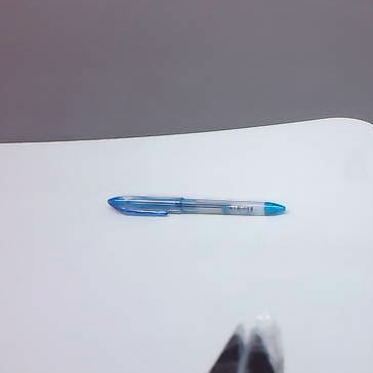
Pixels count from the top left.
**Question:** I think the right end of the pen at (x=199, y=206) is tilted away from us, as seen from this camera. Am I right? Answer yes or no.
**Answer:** No

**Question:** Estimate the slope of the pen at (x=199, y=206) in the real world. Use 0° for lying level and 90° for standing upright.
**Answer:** 1 deg

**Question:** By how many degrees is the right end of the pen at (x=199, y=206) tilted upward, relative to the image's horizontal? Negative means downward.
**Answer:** -1

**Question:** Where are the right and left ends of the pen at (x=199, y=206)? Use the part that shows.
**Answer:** (x=285, y=208) and (x=107, y=204)

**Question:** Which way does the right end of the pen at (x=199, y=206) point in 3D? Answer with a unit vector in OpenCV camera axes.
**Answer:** x=0.95, y=0.02, z=-0.31

